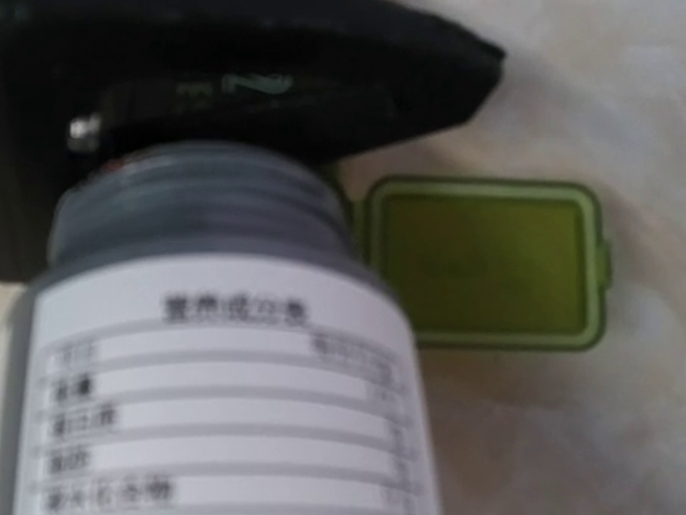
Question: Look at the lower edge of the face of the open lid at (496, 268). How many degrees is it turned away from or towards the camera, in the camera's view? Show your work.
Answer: Normal (right, down, forward): (0.05, -0.22, -0.97)
Result: 12 deg towards.

